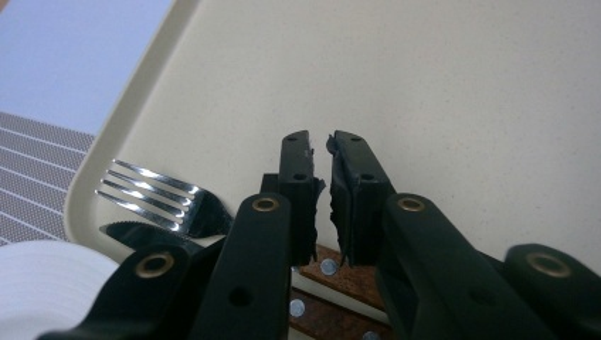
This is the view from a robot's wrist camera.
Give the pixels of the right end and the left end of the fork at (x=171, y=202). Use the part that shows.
(x=229, y=228) and (x=105, y=173)
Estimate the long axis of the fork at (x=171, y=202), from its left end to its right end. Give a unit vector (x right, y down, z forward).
(0.88, 0.28, -0.37)
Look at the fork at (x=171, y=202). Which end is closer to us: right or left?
right
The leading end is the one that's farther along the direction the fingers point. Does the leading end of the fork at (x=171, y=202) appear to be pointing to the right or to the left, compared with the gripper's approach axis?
left
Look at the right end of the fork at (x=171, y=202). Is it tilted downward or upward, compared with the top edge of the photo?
down
